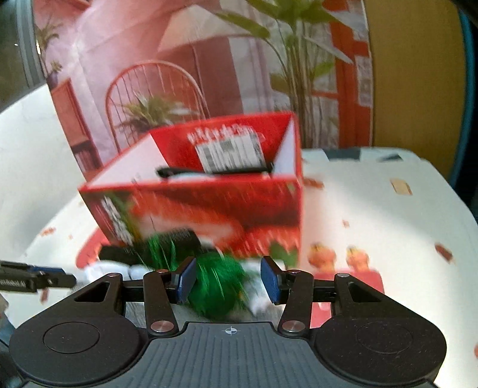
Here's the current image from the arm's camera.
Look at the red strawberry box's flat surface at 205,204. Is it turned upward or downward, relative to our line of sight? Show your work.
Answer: Normal (right, down, forward): (-0.21, 0.57, -0.79)
Result: Down.
